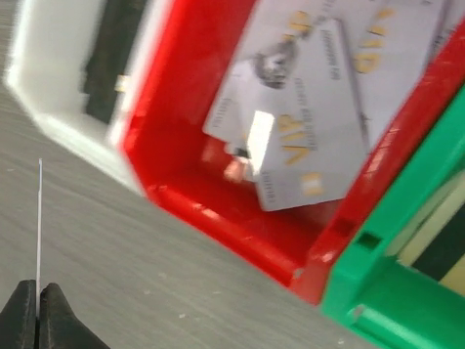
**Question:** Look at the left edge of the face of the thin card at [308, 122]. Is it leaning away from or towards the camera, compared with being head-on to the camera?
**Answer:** Away from the camera.

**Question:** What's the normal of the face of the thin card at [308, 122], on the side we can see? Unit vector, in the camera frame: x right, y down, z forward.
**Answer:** x=-0.45, y=0.06, z=-0.89

